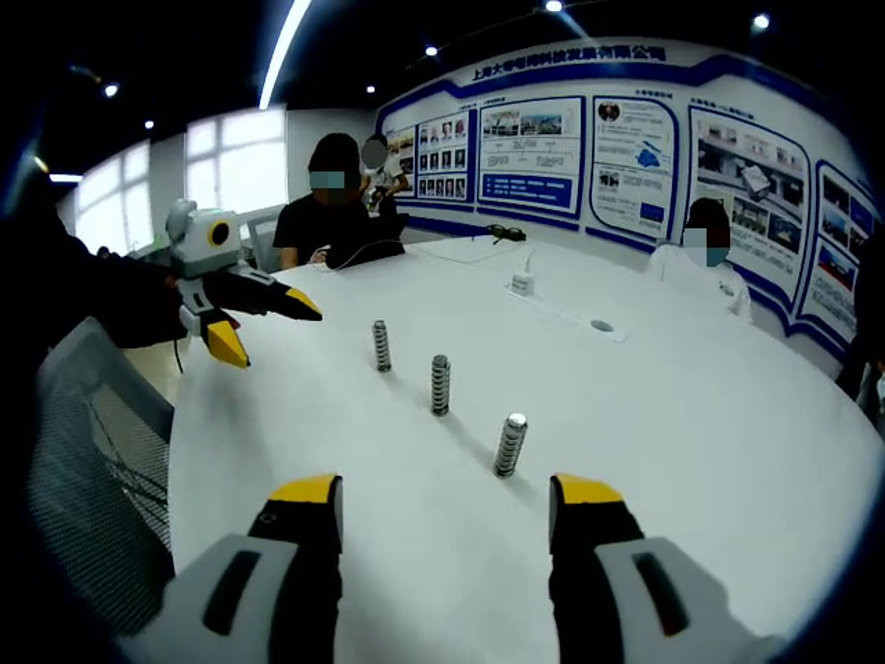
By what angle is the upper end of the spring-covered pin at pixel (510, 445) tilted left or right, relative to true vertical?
1 degree right
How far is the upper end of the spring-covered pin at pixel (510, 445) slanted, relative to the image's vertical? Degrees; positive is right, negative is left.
16
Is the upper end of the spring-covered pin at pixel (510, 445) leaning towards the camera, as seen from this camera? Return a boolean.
true
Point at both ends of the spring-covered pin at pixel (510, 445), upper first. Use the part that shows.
(519, 413) and (501, 476)
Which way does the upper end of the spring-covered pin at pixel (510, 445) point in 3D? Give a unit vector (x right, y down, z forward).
(0.03, -0.89, -0.46)
